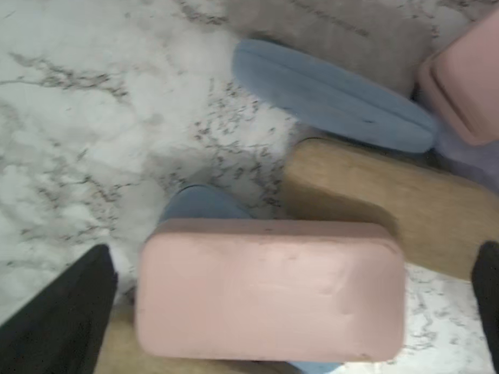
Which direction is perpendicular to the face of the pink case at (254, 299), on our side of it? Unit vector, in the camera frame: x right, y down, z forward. (-0.03, 0.17, -0.98)
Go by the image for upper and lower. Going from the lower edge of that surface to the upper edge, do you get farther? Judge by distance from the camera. No
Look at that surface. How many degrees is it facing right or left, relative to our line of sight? Left by 1°
